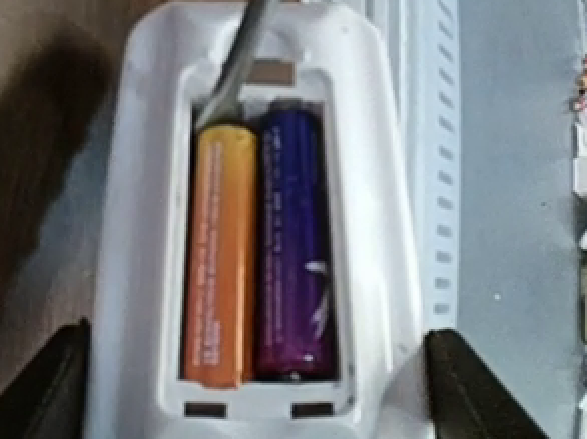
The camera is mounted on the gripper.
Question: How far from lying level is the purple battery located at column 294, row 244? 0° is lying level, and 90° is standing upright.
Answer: 15°

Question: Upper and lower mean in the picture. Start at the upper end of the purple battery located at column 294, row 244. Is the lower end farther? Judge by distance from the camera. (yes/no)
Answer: no

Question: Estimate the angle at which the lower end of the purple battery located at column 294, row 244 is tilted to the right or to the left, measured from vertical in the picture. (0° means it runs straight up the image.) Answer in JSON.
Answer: {"direction": "right", "degrees": 2}

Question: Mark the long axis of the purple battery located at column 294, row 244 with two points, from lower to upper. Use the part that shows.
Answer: column 297, row 379 and column 289, row 108

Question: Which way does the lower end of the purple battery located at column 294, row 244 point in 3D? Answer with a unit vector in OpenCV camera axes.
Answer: (0.03, 0.91, -0.42)

